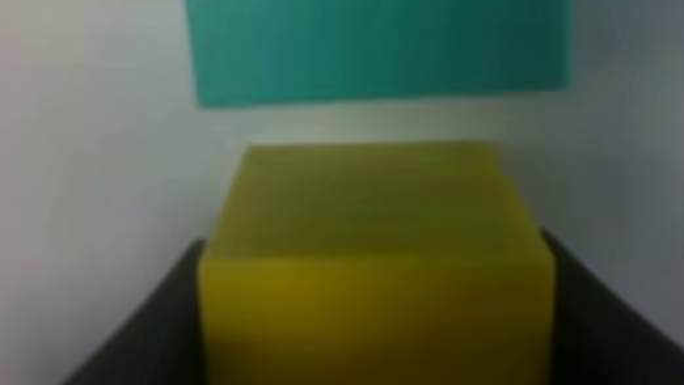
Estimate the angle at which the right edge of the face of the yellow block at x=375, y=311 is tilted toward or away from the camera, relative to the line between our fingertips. 2 degrees toward.
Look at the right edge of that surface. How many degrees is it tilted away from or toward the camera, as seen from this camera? 2 degrees away.
